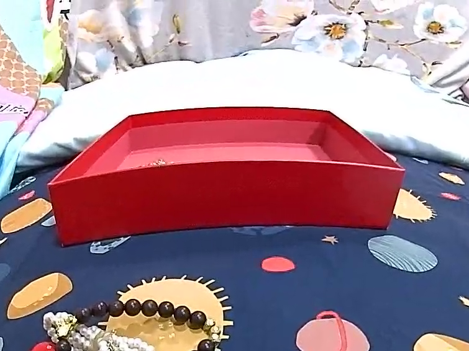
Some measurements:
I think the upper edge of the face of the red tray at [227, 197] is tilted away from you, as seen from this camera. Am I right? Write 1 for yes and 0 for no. 0
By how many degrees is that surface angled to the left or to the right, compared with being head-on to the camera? Right by 1 degree.
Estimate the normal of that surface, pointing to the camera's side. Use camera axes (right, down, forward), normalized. [0.02, 0.36, -0.93]
